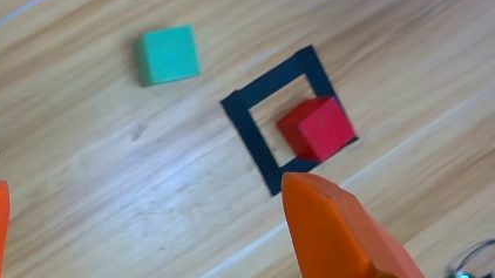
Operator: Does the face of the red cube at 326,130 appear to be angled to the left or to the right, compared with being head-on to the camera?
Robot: To the right
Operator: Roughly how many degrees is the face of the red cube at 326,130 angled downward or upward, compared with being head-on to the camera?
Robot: 2 degrees downward
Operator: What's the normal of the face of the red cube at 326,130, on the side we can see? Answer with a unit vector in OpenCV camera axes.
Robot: x=0.41, y=0.04, z=-0.91
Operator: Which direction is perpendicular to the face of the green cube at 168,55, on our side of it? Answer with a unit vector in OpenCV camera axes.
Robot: x=0.39, y=0.03, z=-0.92
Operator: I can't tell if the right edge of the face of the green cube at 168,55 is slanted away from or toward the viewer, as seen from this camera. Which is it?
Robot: Away from the viewer
